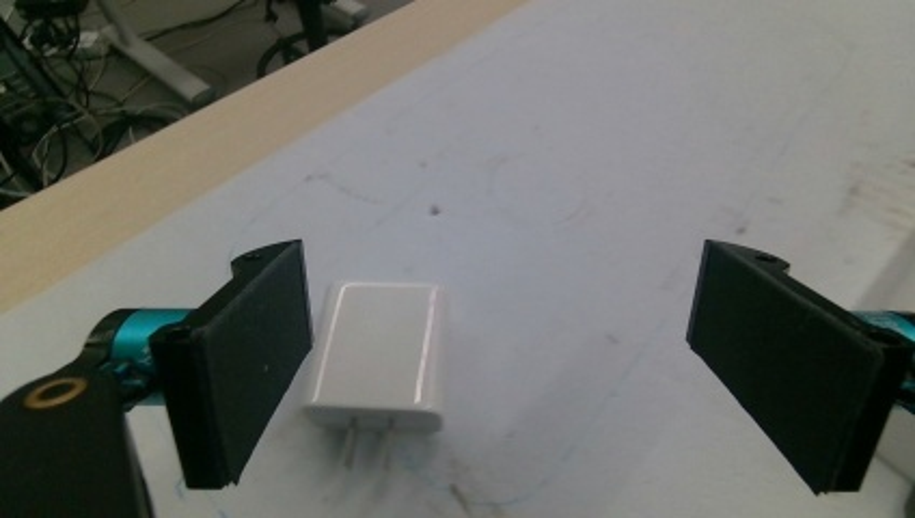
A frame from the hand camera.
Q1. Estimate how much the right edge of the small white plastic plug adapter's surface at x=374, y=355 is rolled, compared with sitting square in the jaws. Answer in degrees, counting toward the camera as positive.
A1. -1

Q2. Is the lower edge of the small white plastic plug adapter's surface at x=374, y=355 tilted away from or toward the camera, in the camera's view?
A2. Toward.

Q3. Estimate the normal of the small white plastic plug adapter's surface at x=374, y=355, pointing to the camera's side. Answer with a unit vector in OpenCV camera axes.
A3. x=0.02, y=-0.59, z=-0.80

